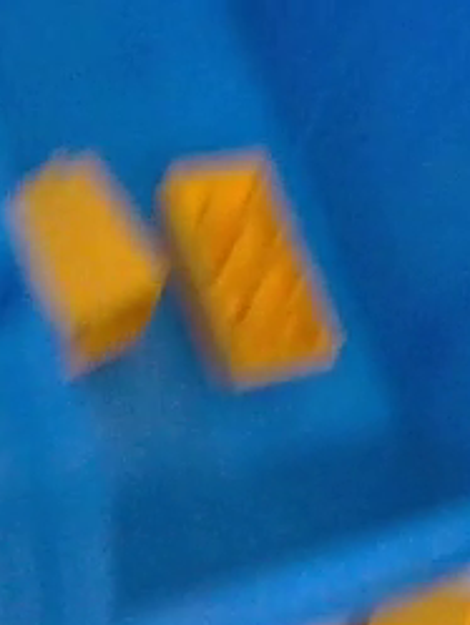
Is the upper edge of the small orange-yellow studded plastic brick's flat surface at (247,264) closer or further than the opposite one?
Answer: further
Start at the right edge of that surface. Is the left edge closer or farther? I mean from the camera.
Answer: closer
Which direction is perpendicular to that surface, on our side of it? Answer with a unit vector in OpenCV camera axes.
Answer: [0.24, -0.47, -0.85]
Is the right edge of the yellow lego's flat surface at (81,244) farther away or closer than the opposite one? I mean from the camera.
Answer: farther away
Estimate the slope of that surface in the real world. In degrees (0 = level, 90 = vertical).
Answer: 1 degree
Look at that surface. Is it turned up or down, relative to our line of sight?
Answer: up
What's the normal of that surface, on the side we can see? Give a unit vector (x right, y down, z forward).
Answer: [0.30, -0.47, -0.83]
